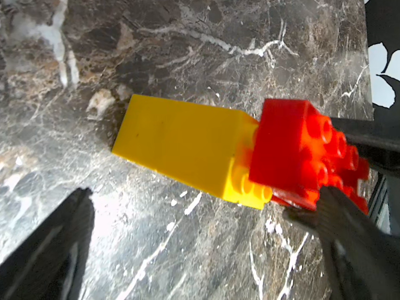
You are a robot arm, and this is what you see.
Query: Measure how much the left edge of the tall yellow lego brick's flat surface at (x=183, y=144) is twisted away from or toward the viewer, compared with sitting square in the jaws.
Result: 38° away
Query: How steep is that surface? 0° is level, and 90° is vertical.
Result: 90°
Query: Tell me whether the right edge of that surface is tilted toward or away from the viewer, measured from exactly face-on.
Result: toward
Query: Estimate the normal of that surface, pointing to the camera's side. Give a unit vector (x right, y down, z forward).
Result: [-0.62, -0.18, -0.76]
